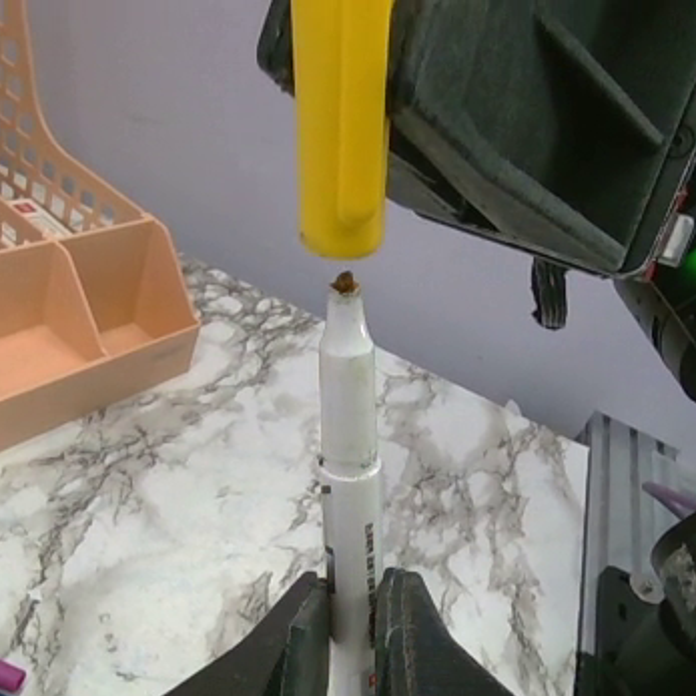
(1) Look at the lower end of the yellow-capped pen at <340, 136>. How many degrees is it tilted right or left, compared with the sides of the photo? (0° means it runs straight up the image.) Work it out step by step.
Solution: Ends: lower <346, 257>; upper <335, 0>
Result: 2° right
